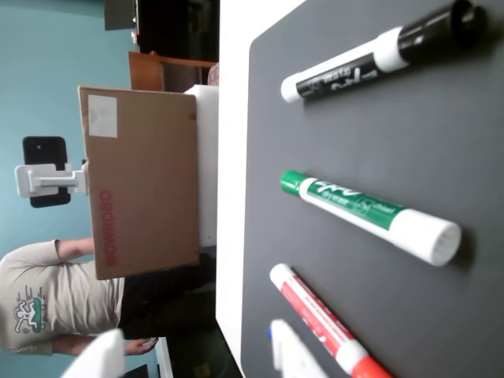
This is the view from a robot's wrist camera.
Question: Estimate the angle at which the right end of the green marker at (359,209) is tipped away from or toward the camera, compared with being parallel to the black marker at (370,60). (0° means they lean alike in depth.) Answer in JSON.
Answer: {"direction": "away", "degrees": 1}

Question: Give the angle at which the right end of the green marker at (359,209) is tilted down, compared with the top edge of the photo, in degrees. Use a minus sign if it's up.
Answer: 23

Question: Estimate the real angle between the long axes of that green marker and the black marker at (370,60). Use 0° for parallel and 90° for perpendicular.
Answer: 8°

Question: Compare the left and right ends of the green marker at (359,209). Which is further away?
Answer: the left end

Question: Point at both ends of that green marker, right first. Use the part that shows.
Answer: (456,251) and (282,176)

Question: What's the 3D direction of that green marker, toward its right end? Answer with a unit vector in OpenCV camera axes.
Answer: (0.38, 0.25, -0.89)

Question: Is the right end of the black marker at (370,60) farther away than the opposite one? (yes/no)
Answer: no

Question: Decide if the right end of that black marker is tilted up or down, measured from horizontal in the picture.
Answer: up

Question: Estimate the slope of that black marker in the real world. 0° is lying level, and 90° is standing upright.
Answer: 1°

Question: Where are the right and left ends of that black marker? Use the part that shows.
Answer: (484,18) and (282,95)

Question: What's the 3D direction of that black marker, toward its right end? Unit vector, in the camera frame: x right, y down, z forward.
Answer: (0.40, 0.11, -0.91)

